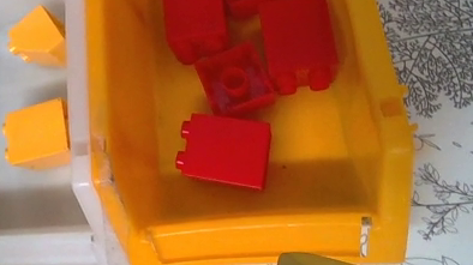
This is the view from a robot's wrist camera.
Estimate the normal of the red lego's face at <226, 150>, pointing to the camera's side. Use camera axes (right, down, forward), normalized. [-0.09, -0.16, -0.98]
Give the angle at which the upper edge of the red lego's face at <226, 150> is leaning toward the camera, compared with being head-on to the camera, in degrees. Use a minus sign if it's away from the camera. -7
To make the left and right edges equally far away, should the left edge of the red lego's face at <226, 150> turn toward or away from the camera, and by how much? turn it 6° toward the camera
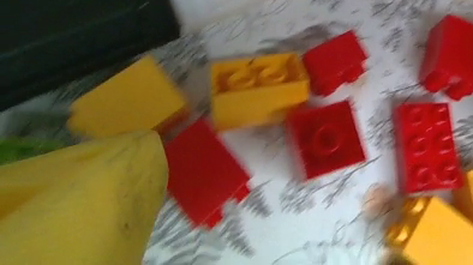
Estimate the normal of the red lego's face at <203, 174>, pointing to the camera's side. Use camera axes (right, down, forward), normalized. [-0.04, -0.13, -0.99]
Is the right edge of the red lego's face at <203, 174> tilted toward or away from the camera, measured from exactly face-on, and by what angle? 6° toward
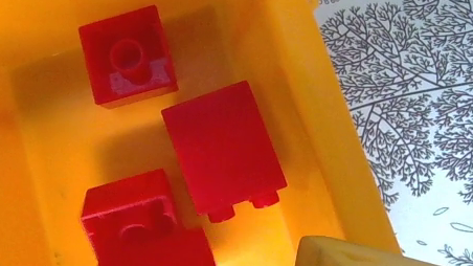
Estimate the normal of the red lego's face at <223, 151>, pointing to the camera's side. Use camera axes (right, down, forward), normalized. [0.10, -0.04, -0.99]
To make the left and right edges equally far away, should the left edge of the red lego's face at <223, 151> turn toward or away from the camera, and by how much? turn it 4° away from the camera
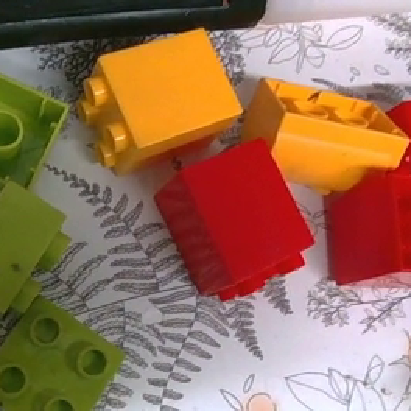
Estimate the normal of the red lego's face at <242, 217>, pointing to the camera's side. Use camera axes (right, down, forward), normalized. [0.30, -0.24, -0.92]
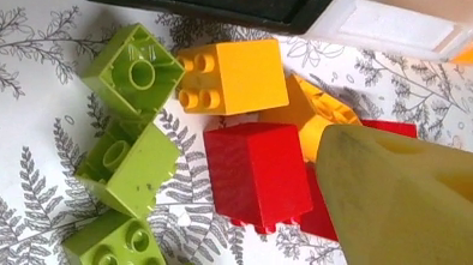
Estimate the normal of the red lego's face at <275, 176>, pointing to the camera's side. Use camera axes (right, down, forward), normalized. [0.63, 0.02, -0.77]
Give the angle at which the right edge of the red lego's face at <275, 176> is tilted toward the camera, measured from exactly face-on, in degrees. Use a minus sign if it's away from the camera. -43
